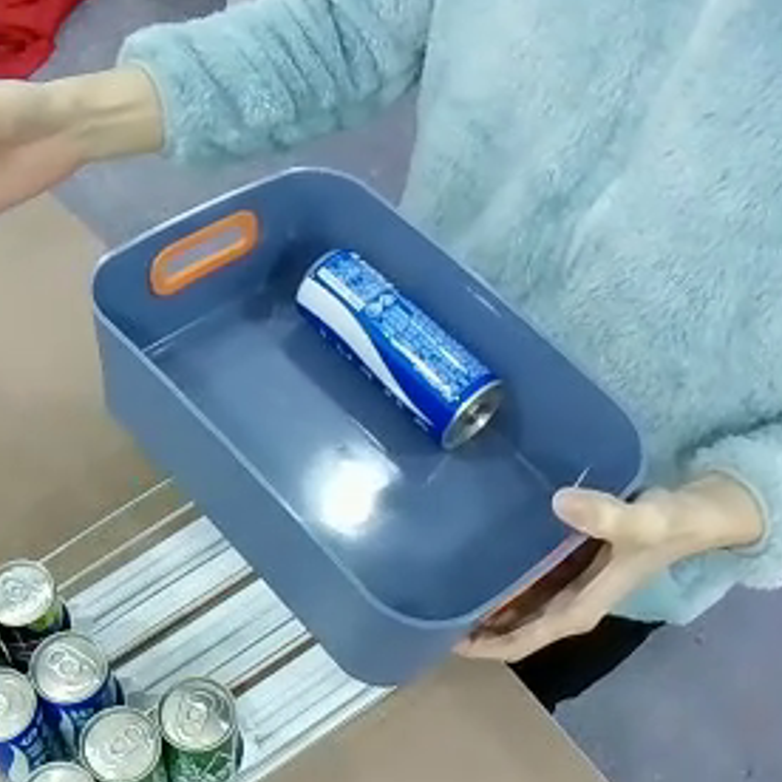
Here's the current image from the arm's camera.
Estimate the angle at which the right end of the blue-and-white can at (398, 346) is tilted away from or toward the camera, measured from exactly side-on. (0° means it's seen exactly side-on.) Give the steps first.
Ends: right (486, 423); left (307, 272)
Axis, left to right (right, down, forward): (0.70, 0.62, -0.35)
Result: 22 degrees toward
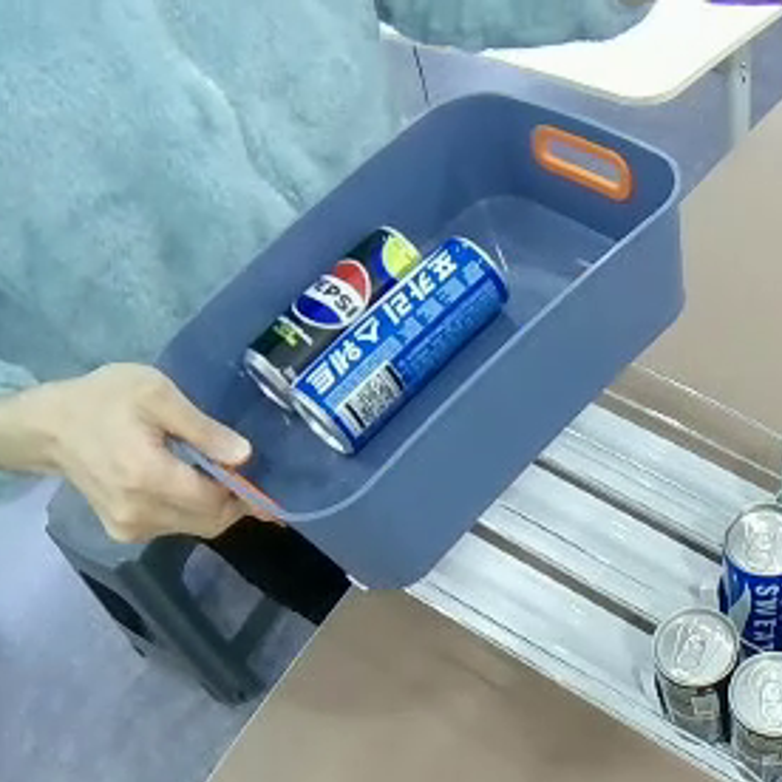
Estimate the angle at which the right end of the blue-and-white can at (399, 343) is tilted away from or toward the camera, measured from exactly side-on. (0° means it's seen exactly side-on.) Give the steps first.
Ends: right (489, 259); left (311, 430)
Axis, left to right (right, down, forward): (0.68, -0.68, 0.26)
Result: 17 degrees away
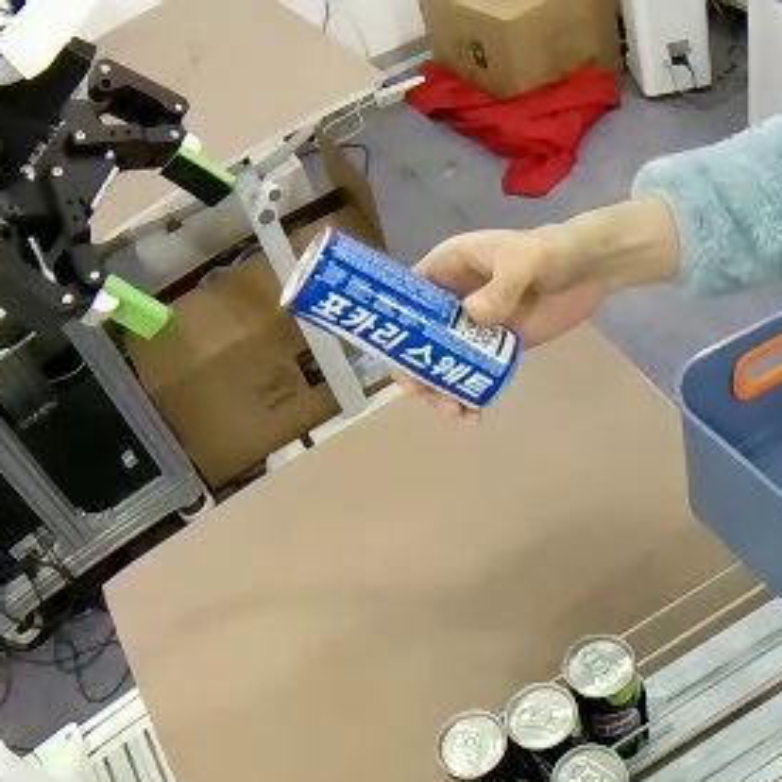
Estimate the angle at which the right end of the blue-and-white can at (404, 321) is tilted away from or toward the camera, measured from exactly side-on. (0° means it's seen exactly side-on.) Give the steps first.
Ends: right (507, 382); left (299, 262)
Axis, left to right (right, down, forward): (0.84, 0.47, 0.29)
Result: 16 degrees away
